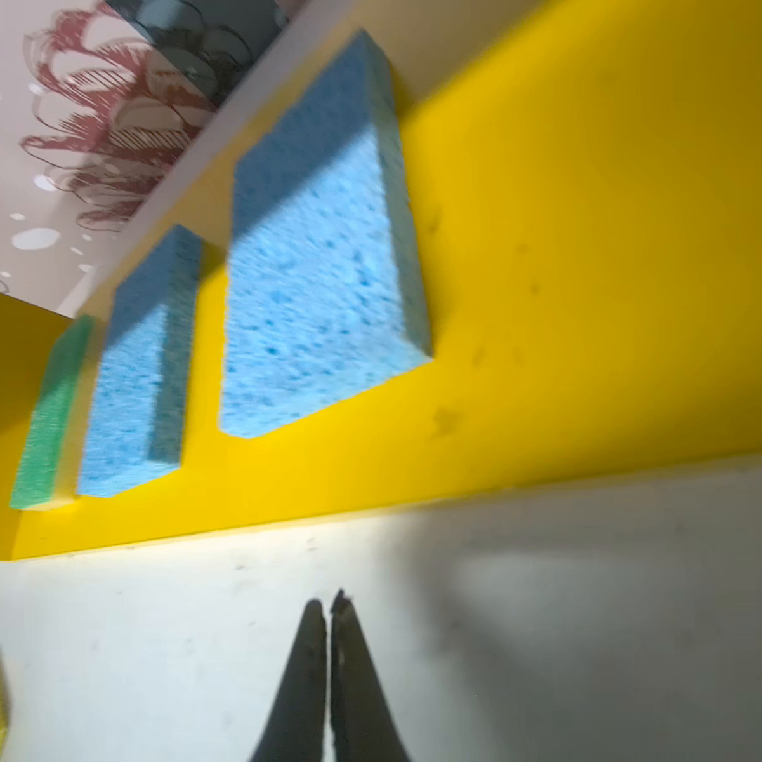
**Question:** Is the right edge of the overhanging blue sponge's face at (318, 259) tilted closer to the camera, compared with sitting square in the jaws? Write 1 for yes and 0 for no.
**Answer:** 1

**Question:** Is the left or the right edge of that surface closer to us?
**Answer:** Right.

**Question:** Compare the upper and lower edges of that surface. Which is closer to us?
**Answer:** Lower.

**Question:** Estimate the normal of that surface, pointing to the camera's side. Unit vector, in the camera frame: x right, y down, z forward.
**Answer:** x=-0.61, y=-0.26, z=-0.75

